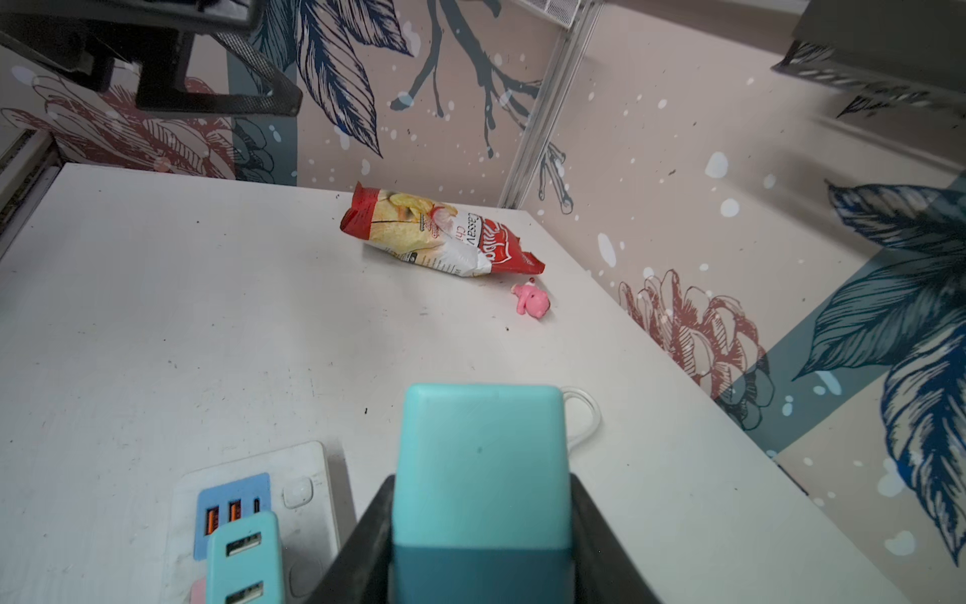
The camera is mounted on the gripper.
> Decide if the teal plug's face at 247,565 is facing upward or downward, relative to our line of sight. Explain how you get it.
Normal (right, down, forward): x=0.34, y=-0.75, z=-0.56
Result: upward
